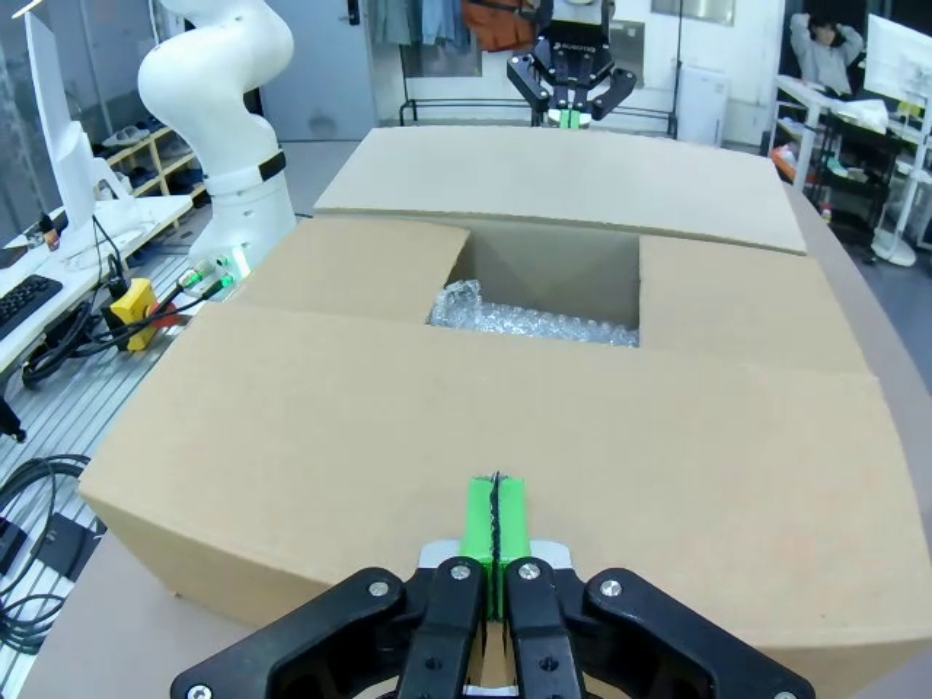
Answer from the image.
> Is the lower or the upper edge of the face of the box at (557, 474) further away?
upper
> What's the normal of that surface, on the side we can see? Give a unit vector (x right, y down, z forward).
(-0.05, -0.73, -0.68)
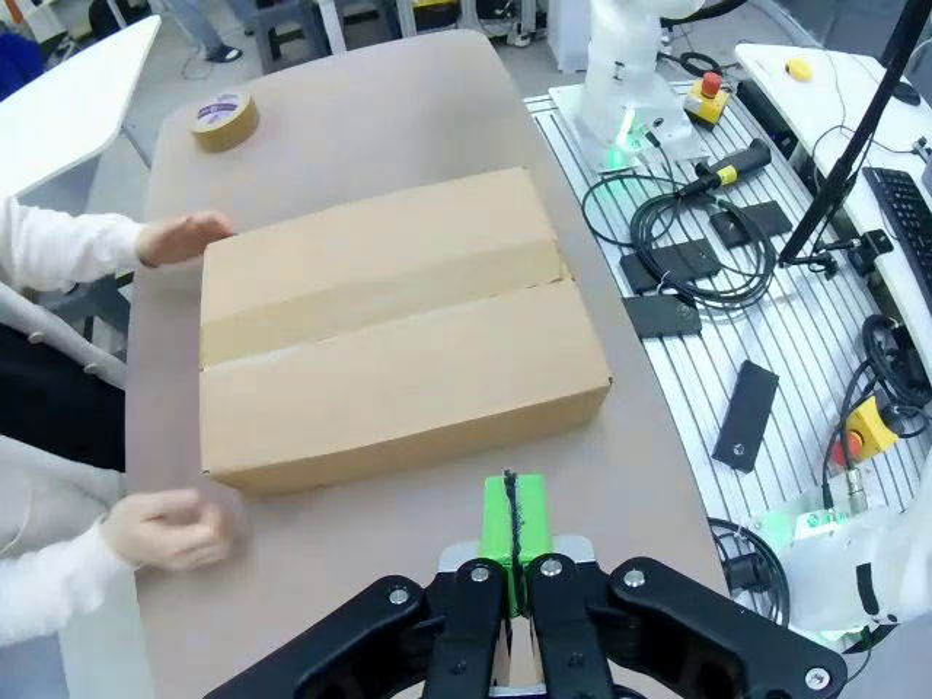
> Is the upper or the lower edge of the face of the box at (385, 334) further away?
upper
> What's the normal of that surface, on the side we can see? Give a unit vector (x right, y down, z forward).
(-0.05, -0.41, -0.91)
